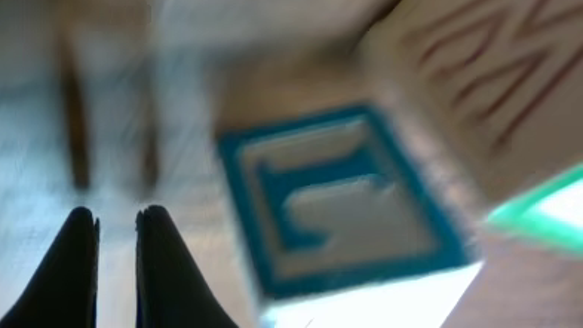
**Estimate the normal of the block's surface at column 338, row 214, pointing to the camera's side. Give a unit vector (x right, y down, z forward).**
(0.02, -0.42, -0.91)

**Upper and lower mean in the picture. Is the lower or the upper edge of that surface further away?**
the upper edge

